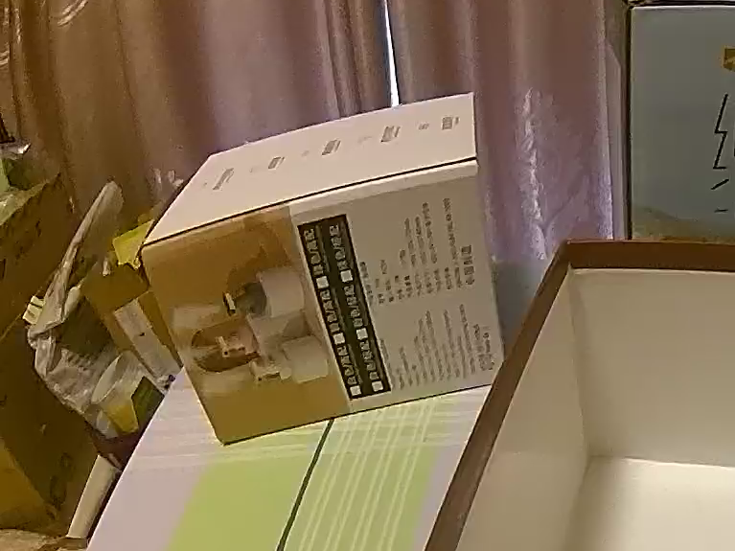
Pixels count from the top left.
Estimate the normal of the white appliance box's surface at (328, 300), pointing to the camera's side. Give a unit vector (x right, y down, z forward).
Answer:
(-0.07, 0.47, -0.88)
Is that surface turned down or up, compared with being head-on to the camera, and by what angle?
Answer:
down by 30°
